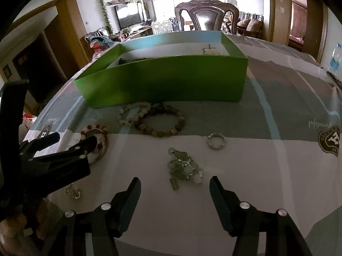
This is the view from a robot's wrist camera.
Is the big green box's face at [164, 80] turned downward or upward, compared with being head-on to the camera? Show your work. Normal (right, down, forward): (-0.13, 0.77, -0.62)
Result: down
